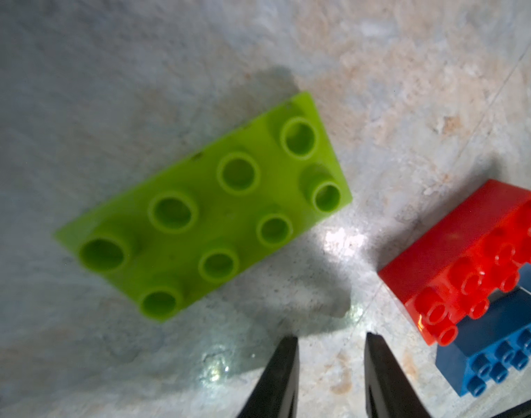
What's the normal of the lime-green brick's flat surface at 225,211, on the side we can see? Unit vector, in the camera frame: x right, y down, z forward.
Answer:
(0.09, 0.33, -0.94)
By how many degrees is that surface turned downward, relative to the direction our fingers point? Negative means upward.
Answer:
-5
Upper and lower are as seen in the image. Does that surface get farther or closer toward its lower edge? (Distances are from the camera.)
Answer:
farther
